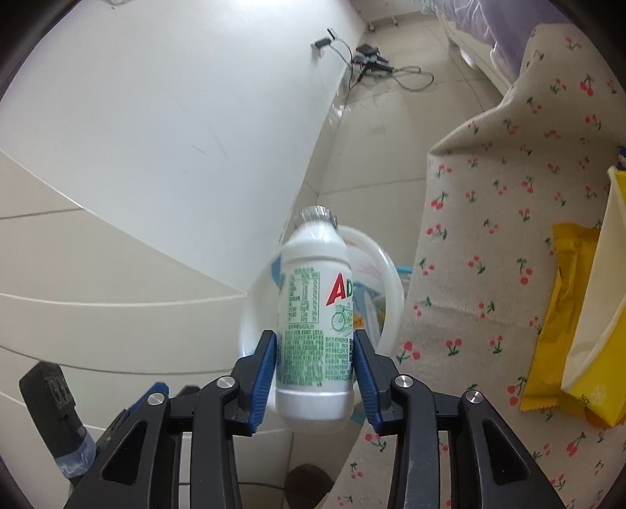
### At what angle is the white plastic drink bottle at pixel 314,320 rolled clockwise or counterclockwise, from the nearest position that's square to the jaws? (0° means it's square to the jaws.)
CCW by 1 degree

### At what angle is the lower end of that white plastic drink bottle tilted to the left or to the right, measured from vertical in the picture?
0 degrees

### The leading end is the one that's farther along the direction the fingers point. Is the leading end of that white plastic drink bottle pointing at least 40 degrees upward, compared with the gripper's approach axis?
Yep

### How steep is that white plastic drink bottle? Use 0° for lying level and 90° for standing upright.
5 degrees

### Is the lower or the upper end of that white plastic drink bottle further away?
Upper

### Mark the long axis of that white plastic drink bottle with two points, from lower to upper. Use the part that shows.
315,433 and 314,206

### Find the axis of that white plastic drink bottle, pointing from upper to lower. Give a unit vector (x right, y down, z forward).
(0.00, 0.92, -0.40)

